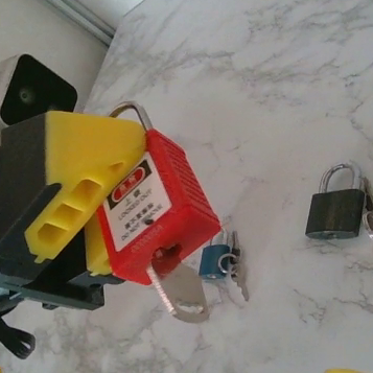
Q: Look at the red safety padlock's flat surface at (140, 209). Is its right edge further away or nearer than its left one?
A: nearer
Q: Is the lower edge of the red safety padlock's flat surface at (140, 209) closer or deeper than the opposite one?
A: closer
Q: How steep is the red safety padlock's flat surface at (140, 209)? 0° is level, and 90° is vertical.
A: 12 degrees
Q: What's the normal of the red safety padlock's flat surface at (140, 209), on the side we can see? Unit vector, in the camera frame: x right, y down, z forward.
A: x=-0.60, y=-0.38, z=-0.71
